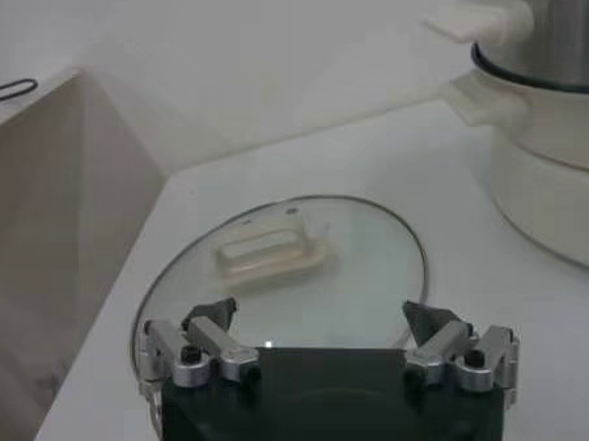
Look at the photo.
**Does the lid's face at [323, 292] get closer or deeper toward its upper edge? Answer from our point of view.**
deeper

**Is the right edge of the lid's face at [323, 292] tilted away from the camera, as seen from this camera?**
no

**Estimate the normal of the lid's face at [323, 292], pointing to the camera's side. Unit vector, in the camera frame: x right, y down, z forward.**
x=-0.28, y=-0.76, z=-0.59

